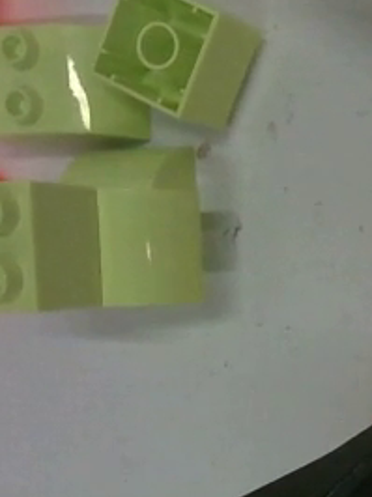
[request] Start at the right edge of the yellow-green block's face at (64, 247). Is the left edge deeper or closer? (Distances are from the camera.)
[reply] closer
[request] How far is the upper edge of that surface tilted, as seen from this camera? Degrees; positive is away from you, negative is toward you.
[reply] 2
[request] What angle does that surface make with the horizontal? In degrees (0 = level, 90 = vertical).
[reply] 85 degrees
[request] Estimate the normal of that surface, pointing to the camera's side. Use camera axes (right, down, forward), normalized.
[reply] [0.73, -0.03, -0.68]
